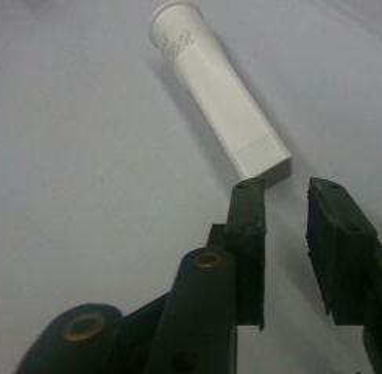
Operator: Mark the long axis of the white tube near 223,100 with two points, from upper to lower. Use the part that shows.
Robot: 162,5 and 276,182
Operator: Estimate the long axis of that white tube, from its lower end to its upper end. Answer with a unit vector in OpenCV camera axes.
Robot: (-0.47, -0.83, 0.31)
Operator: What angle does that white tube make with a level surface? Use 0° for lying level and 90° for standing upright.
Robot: 9 deg
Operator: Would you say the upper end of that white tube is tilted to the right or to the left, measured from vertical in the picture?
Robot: left
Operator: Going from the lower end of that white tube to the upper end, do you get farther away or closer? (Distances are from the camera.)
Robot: farther away
